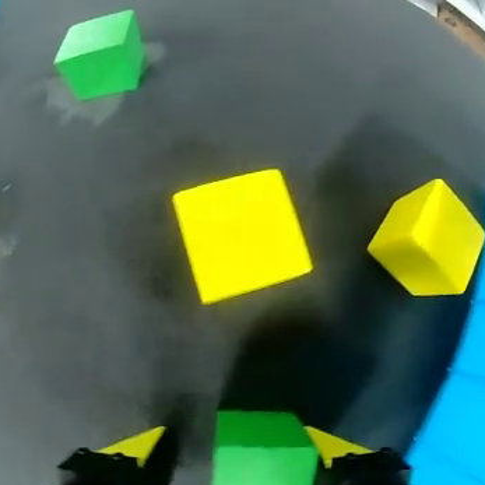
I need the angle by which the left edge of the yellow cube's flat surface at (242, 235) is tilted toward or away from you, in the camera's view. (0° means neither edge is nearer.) 5 degrees toward
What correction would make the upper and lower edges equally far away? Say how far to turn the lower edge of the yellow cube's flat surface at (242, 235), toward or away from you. turn it 12 degrees away from me
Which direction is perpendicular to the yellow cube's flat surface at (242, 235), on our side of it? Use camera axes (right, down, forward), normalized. x=0.08, y=-0.19, z=-0.98
